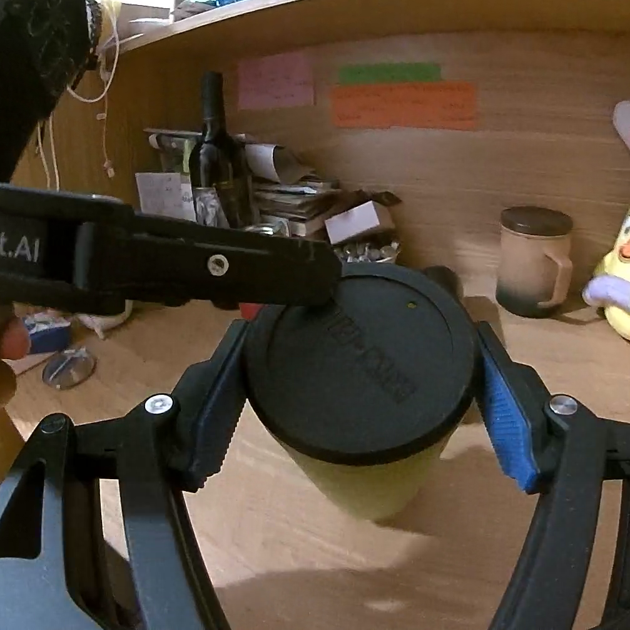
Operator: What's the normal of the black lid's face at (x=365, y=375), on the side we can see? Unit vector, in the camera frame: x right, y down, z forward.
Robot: [-0.18, -0.58, -0.80]
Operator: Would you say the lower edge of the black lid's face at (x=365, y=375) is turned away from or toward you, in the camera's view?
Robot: toward
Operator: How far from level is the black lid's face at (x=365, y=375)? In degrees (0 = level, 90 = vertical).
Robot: 25°
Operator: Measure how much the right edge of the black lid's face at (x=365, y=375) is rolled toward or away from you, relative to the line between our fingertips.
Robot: toward by 6°
